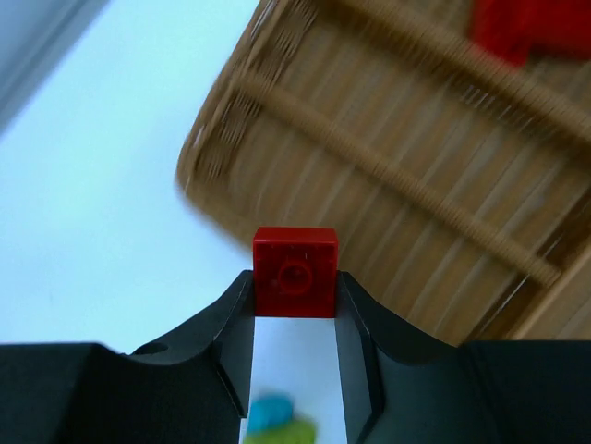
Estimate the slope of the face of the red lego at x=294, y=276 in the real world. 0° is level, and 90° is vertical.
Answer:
19 degrees
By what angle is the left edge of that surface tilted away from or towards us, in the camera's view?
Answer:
2 degrees away from us
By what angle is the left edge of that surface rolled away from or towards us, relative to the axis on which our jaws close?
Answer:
1 degree away from us
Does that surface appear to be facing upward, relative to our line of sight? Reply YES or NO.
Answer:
NO
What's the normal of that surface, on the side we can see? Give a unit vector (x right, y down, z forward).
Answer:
x=-0.03, y=0.25, z=-0.97
